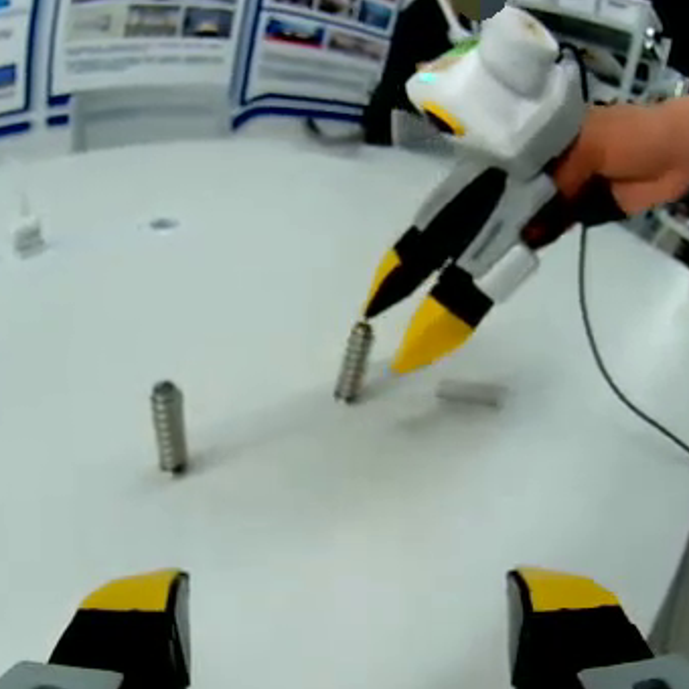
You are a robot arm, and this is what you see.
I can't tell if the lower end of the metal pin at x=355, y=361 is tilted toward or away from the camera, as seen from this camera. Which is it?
away

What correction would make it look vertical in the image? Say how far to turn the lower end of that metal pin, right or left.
turn it 14° right

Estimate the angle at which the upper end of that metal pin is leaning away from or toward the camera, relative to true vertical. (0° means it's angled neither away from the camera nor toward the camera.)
2° away

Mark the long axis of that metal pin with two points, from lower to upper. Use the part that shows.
x=344, y=402 and x=365, y=321

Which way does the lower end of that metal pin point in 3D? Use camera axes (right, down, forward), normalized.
(-0.19, 0.83, 0.53)

